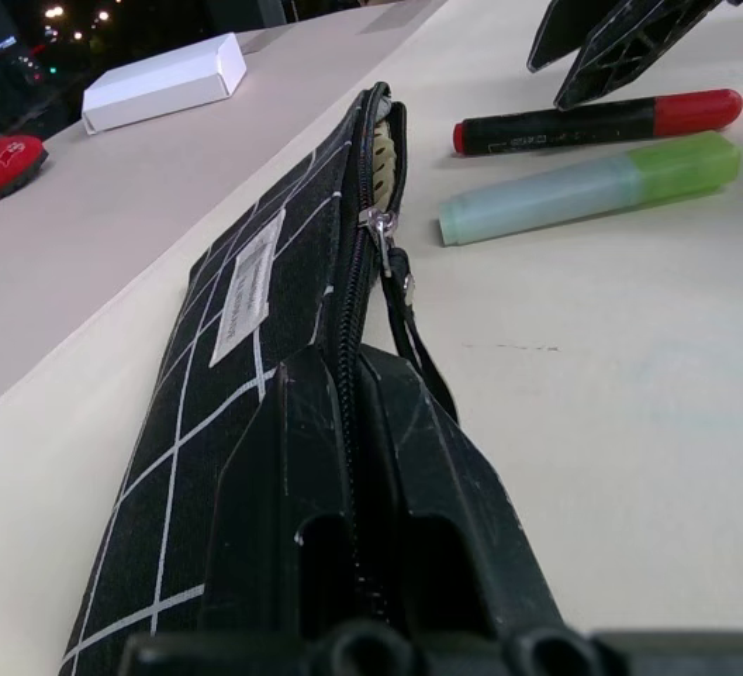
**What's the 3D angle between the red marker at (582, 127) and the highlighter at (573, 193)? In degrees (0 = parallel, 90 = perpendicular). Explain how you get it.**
Ends: right (742, 109); left (453, 140)
Axis, left to right (right, down, forward): x=0.93, y=0.06, z=-0.37
Other ends: right (739, 153); left (441, 226)
Other axis, left to right: x=0.97, y=-0.20, z=-0.13
Result: 21 degrees

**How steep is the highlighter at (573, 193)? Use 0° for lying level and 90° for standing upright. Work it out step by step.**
Ends: right (739, 153); left (441, 226)
Axis, left to right (right, down, forward): x=0.97, y=-0.20, z=-0.13
Up: x=-0.23, y=-0.74, z=-0.64
Result: 0 degrees

